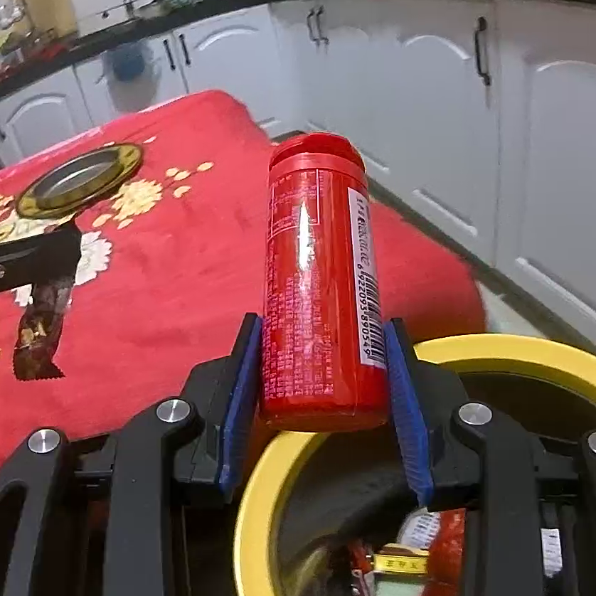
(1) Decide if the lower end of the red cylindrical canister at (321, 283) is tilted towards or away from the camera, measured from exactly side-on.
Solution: Towards
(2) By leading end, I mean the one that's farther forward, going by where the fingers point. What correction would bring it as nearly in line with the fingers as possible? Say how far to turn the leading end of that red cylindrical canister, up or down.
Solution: Turn it 39° down
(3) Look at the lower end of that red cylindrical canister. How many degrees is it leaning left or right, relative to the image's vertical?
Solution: 3° right
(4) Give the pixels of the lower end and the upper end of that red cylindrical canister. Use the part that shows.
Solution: (328, 433) and (313, 133)
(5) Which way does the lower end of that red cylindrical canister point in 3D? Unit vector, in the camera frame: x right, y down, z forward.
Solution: x=0.02, y=0.90, z=-0.44
